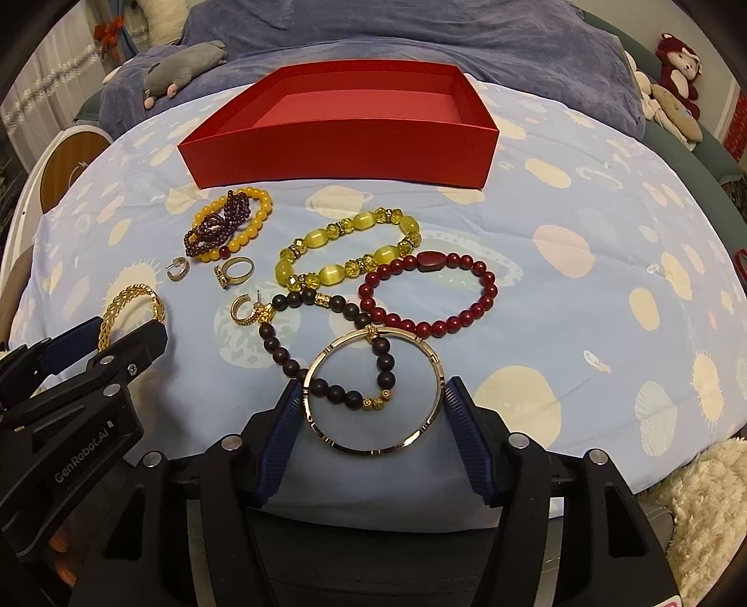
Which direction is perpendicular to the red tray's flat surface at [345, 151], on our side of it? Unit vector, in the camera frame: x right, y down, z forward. (-0.11, 0.86, -0.50)
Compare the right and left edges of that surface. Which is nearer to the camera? Right
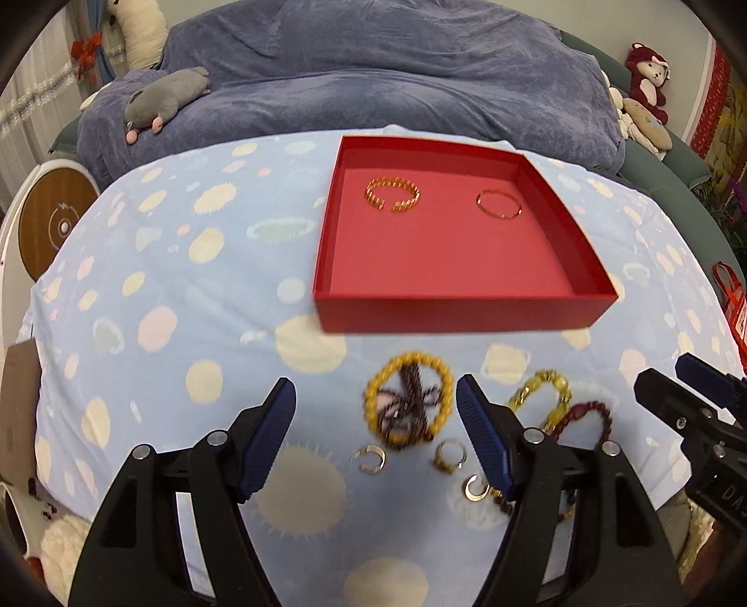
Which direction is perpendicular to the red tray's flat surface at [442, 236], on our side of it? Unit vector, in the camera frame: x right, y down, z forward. (0.03, -0.55, -0.83)
